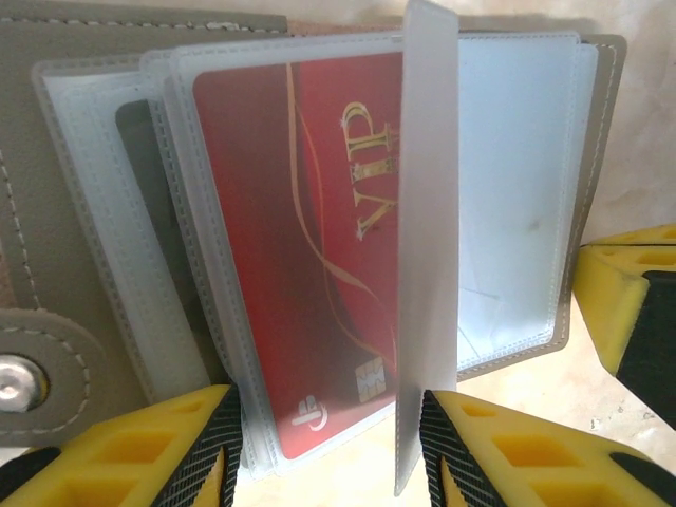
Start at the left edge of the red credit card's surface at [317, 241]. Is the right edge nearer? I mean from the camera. no
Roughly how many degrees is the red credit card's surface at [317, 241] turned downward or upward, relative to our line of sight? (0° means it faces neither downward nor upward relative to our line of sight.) 15 degrees downward
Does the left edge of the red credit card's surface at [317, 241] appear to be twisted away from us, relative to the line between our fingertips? no
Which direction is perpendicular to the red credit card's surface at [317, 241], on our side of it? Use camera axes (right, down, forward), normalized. x=0.55, y=0.25, z=-0.80
